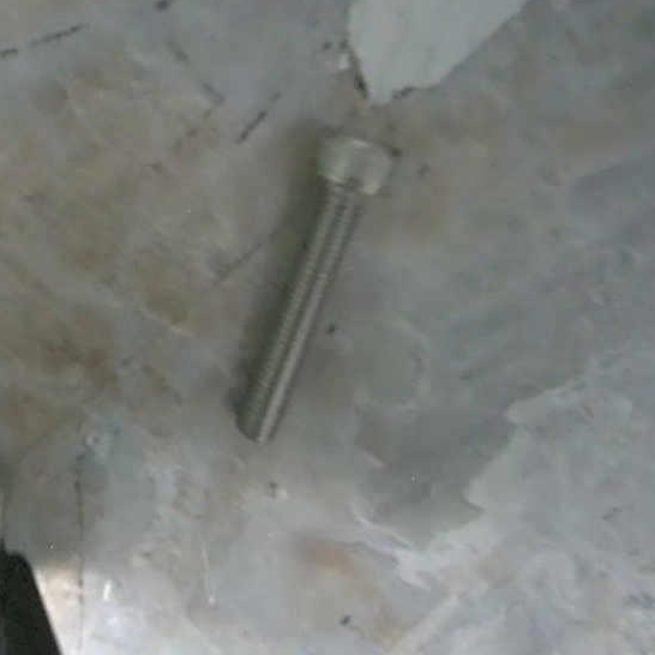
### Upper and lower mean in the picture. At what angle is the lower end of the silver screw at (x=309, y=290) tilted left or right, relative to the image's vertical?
left by 22°

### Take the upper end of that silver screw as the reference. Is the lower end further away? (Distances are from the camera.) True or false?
true

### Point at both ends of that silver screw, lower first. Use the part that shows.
(x=250, y=438) and (x=368, y=141)

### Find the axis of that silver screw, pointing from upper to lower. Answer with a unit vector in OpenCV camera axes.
[-0.39, 0.90, 0.20]

